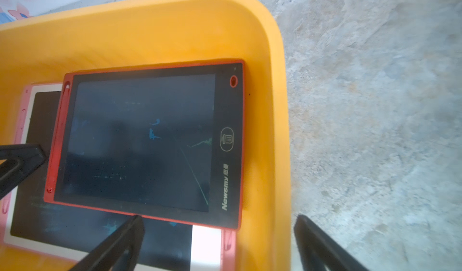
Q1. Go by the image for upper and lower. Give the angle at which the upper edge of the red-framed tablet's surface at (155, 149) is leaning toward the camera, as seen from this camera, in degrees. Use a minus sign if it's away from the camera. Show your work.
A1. Normal (right, down, forward): [-0.16, -0.11, -0.98]
Result: -3

